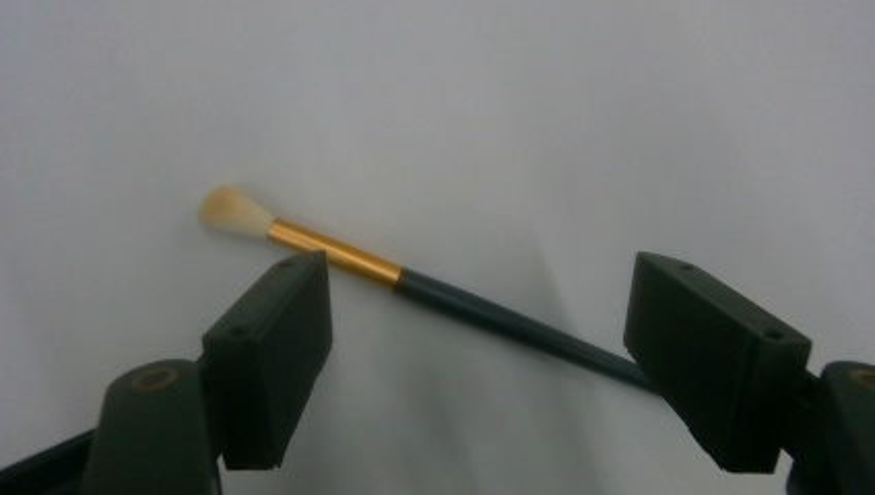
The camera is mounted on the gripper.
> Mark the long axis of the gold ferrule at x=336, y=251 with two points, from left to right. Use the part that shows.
x=271, y=225 and x=398, y=277
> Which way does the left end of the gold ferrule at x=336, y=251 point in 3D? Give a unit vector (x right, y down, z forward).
x=-0.93, y=-0.38, z=0.00
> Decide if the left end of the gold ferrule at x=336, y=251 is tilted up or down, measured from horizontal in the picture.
up
